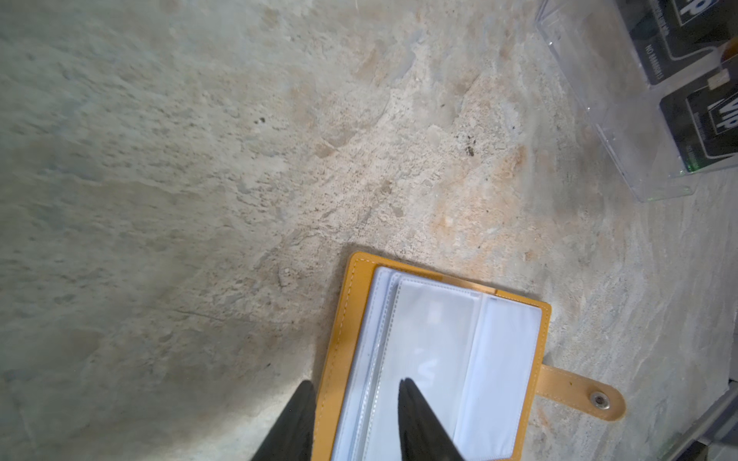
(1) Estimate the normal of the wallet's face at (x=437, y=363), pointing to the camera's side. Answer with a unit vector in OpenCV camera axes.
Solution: [0.43, 0.05, -0.90]
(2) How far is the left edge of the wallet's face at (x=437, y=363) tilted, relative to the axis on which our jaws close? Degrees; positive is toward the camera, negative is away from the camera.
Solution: 23
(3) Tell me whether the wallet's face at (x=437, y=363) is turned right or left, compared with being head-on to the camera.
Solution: right
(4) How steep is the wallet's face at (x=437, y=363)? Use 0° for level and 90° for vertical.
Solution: 2 deg
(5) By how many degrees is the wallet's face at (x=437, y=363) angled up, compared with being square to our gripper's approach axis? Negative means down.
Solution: 22
